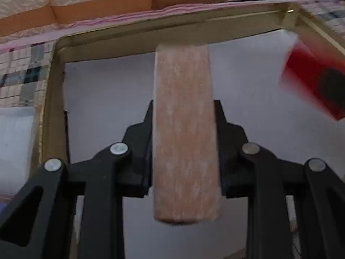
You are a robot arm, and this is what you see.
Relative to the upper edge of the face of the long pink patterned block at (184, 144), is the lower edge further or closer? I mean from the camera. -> closer
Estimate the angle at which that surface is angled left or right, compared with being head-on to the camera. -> left by 4°
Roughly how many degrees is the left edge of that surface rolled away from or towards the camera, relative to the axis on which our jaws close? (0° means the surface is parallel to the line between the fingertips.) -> away by 5°
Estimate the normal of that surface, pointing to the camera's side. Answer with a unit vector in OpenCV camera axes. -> (-0.12, -0.33, -0.94)
